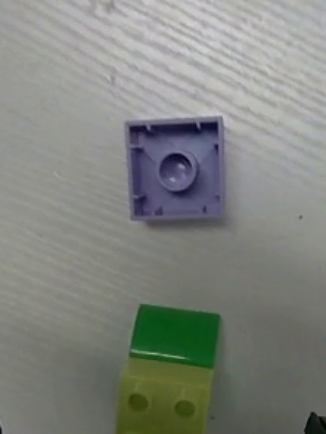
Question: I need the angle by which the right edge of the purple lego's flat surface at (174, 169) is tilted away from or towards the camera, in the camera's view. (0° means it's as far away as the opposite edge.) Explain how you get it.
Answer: Normal (right, down, forward): (-0.15, 0.11, -0.98)
Result: towards by 7°

